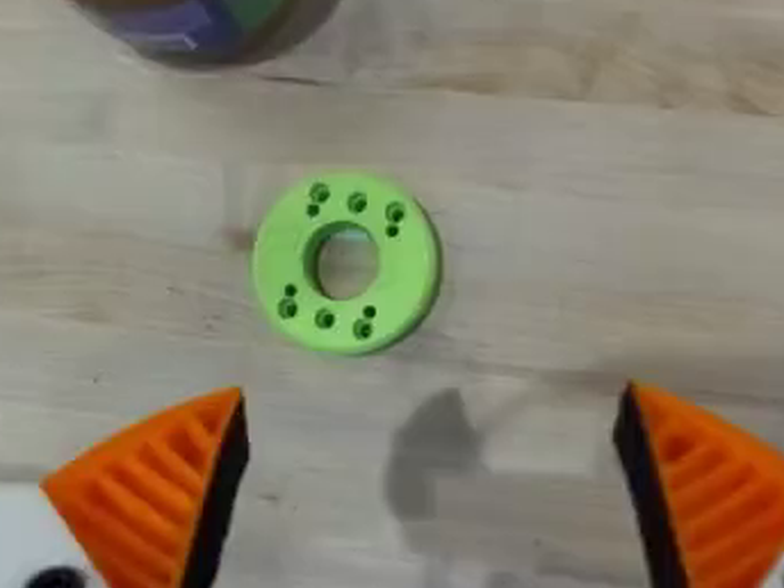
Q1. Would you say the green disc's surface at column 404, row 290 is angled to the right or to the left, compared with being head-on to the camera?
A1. left

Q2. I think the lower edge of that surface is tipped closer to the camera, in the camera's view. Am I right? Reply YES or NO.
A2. YES

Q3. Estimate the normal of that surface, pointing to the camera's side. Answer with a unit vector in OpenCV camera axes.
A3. (-0.17, -0.14, -0.98)

